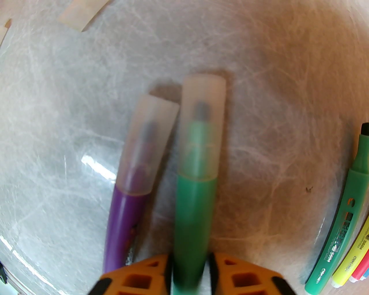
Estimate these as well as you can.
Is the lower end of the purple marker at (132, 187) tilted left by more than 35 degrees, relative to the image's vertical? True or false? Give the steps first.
Ends: lower (111, 275); upper (161, 98)
Result: false

